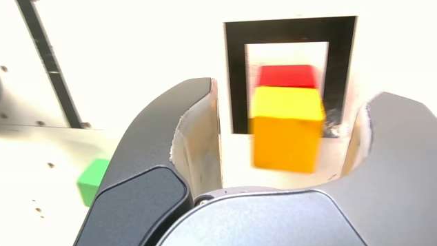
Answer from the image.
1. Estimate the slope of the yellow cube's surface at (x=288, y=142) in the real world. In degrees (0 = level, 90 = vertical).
3 degrees
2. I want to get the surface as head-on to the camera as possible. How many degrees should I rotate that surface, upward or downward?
turn it 34 degrees up
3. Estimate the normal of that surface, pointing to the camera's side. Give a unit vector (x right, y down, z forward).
(-0.23, 0.50, -0.84)
